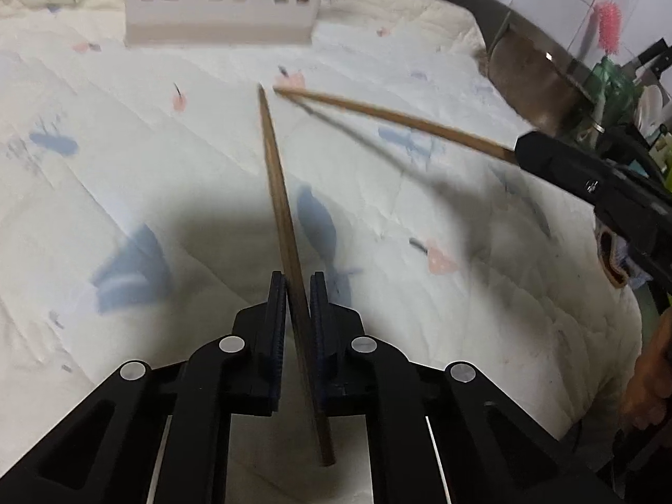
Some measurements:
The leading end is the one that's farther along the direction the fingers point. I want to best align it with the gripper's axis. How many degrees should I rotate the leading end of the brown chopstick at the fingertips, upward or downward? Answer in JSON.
{"turn": "down", "degrees": 36}
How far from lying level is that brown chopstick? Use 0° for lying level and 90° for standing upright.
2°
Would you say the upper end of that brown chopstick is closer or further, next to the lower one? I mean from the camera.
further
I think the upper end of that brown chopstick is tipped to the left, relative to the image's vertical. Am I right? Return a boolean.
true
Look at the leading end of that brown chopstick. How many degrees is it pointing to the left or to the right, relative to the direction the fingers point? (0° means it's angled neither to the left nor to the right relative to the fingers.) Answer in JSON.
{"direction": "left", "degrees": 11}
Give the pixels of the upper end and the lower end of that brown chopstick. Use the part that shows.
(x=262, y=85) and (x=326, y=466)
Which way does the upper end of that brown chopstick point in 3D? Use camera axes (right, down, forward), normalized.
x=-0.22, y=-0.86, z=0.46
